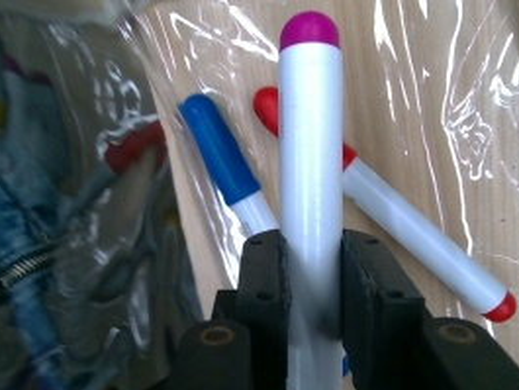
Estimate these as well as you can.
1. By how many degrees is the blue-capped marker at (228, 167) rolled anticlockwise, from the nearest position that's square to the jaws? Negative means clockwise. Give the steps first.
Ends: upper (190, 96); lower (264, 234)
Axis, lower to upper (right, down, forward): [-0.47, -0.88, 0.03]
Fingers: [0.03, -0.22, 0.98]
Result: 29
